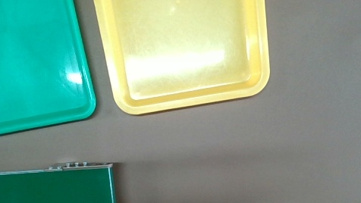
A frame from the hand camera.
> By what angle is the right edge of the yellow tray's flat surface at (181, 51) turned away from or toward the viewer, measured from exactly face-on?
0 degrees
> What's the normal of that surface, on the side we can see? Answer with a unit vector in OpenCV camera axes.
[0.00, 0.00, -1.00]
